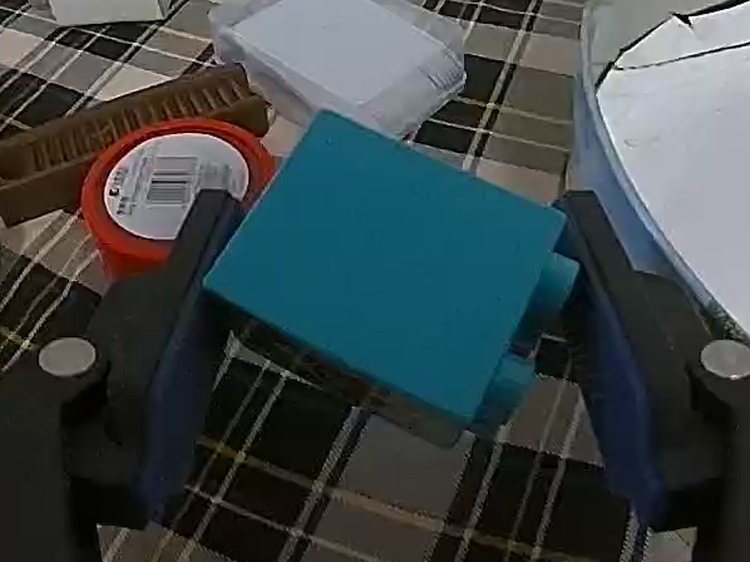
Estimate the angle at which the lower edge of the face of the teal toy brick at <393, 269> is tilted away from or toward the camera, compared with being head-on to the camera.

toward by 25 deg

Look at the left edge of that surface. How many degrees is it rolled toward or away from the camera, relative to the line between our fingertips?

toward by 2 deg

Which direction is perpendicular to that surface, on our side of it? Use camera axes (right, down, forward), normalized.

(0.03, -0.40, -0.92)

